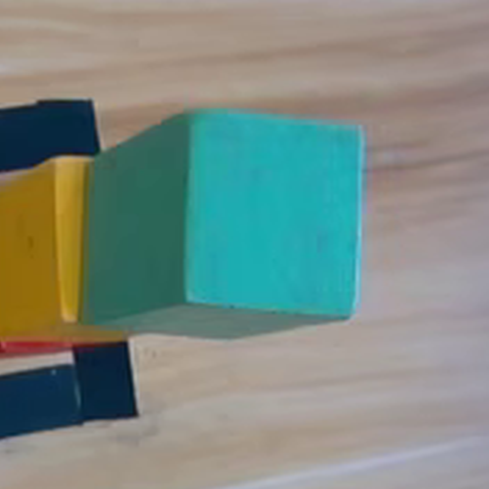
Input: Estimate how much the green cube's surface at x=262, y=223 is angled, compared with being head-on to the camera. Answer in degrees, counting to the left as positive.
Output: -34
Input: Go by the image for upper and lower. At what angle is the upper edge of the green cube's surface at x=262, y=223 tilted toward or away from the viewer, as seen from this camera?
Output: 7° away
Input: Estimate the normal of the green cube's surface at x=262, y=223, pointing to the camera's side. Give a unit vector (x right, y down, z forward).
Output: [0.55, -0.08, -0.83]
